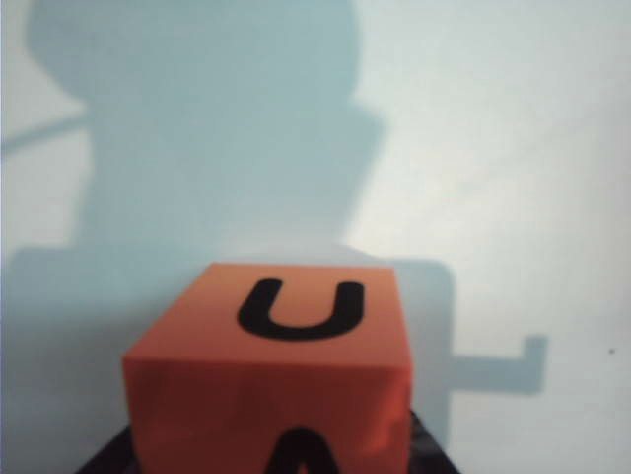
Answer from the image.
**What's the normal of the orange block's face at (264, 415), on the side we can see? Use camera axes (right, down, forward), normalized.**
[-0.05, 0.20, -0.98]

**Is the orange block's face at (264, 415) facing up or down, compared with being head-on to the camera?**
Down.

